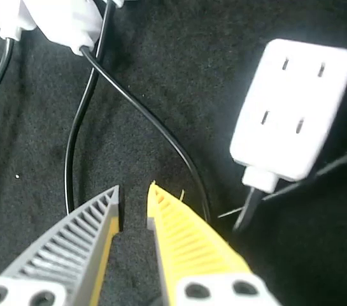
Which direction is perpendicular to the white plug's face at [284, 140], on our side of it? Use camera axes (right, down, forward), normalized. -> [-0.27, -0.04, -0.96]
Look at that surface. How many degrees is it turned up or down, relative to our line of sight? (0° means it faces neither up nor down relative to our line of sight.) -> up by 4 deg
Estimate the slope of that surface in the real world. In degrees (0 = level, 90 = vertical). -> 5 deg
